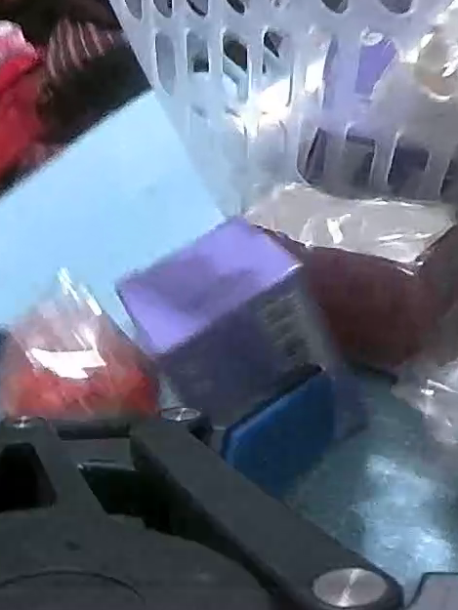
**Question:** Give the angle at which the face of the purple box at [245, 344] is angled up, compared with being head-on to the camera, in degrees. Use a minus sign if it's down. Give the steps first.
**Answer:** Normal (right, down, forward): (0.28, 0.36, -0.89)
Result: -25

